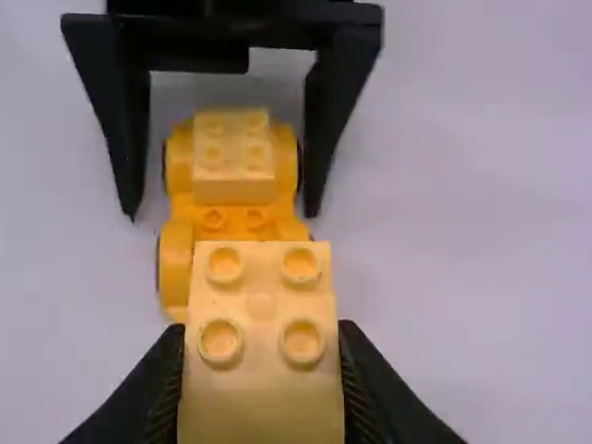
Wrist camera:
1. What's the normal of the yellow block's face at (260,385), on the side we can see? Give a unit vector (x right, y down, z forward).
(0.08, -0.43, -0.90)
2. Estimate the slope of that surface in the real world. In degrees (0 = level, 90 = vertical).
4 degrees
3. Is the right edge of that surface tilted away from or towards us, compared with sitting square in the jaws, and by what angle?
2 degrees away
